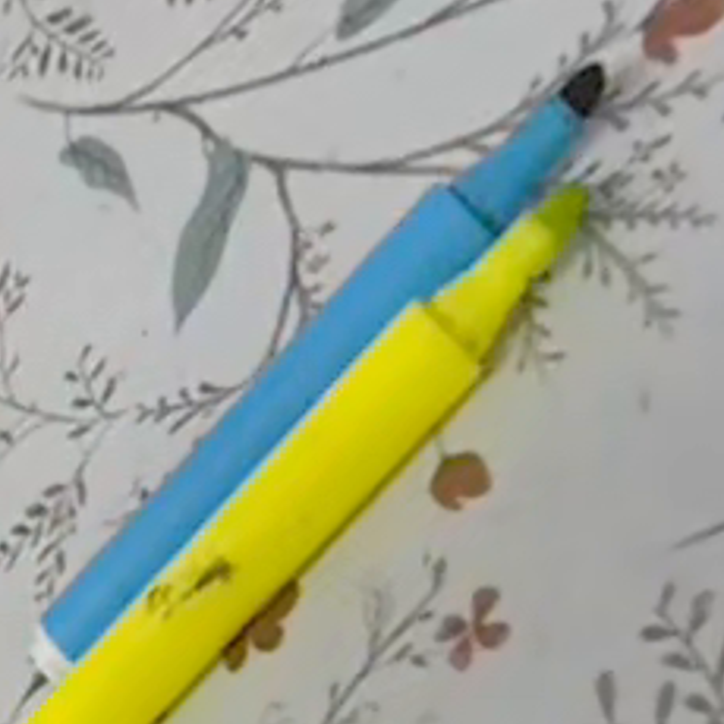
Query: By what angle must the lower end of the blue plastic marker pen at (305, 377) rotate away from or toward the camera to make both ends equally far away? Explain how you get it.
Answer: Ends: lower (36, 655); upper (602, 70)
Axis, upper to lower (right, down, forward): (-0.72, 0.69, 0.01)
Result: Turn it toward the camera by 2 deg.
